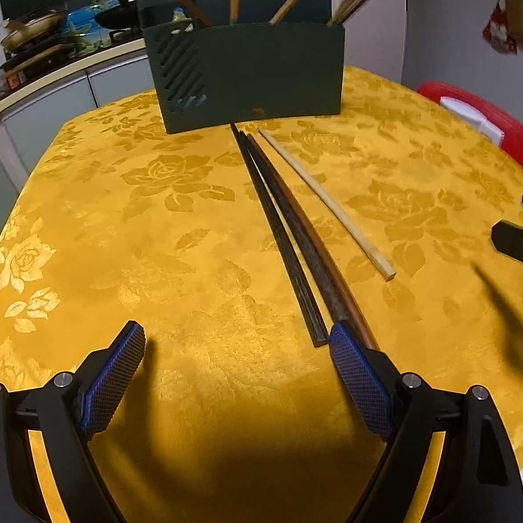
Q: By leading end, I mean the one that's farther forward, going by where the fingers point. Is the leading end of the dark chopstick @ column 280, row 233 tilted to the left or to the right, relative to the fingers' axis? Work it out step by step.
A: Ends: upper column 231, row 124; lower column 322, row 345
Axis, lower to upper (right, down, forward): x=-0.23, y=-0.75, z=0.62
Fingers: x=-0.10, y=-0.29, z=0.95
Result: left
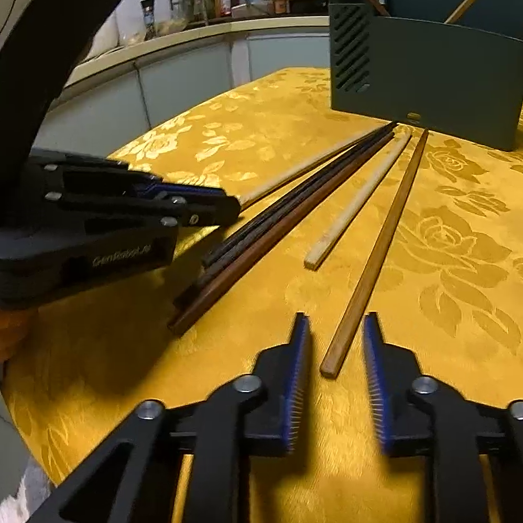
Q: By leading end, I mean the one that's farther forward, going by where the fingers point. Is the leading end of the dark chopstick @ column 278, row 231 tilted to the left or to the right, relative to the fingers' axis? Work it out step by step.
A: Ends: right column 390, row 136; left column 172, row 331
Axis, left to right (right, down, forward): x=0.63, y=-0.60, z=0.50
Fingers: x=0.22, y=-0.30, z=0.93
Result: right
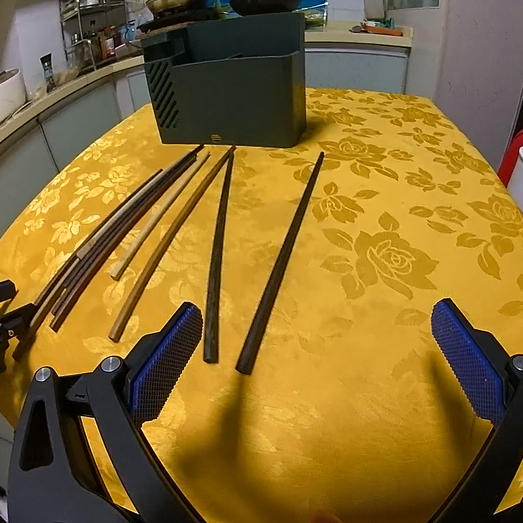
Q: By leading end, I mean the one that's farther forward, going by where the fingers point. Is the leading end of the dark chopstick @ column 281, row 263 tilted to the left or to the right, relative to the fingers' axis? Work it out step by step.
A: Ends: upper column 324, row 152; lower column 241, row 373
Axis, lower to upper (right, down, forward): x=0.32, y=-0.72, z=0.61
Fingers: x=0.18, y=-0.37, z=0.91
Result: right
